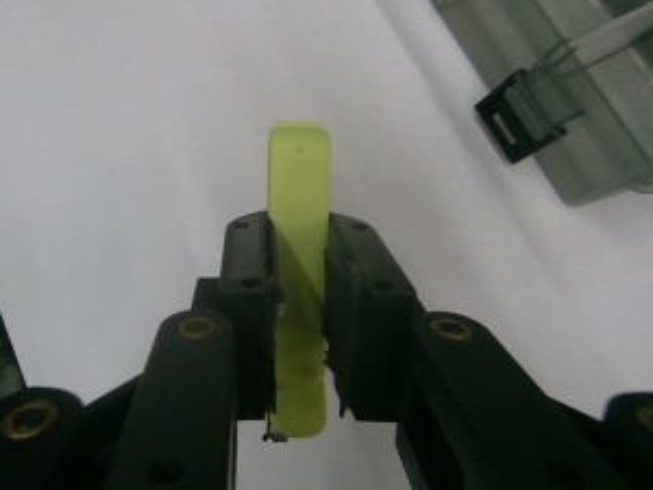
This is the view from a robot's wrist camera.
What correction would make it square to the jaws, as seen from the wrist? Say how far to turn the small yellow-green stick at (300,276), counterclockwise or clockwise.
Turn it 2° clockwise

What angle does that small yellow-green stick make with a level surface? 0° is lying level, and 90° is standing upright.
21°

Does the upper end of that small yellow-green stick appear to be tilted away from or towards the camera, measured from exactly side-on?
Towards the camera

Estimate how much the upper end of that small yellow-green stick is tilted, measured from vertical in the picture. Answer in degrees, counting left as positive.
0

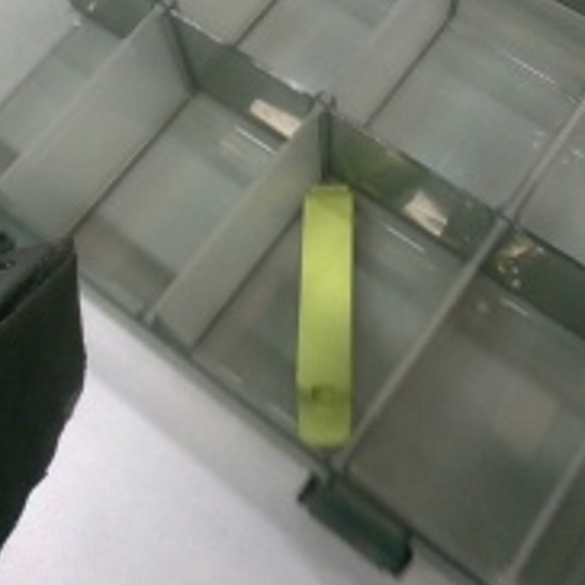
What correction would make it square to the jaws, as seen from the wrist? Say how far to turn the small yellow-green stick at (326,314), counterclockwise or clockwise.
Turn it 2° counterclockwise

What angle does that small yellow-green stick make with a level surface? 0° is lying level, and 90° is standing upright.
1°

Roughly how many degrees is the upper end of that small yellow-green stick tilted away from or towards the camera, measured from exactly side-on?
13° away from the camera

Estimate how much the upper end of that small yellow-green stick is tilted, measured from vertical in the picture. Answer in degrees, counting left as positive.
-1

